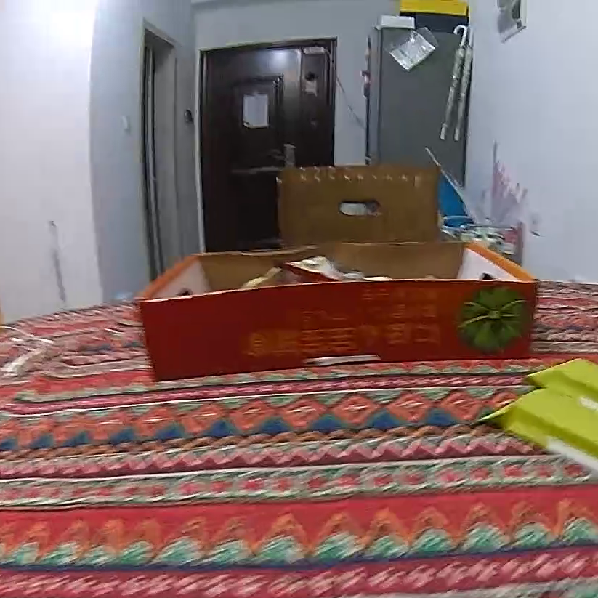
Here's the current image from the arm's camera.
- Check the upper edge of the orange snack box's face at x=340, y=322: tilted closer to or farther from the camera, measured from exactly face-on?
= closer
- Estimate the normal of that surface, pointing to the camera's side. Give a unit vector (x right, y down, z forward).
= (-0.02, 0.29, -0.96)
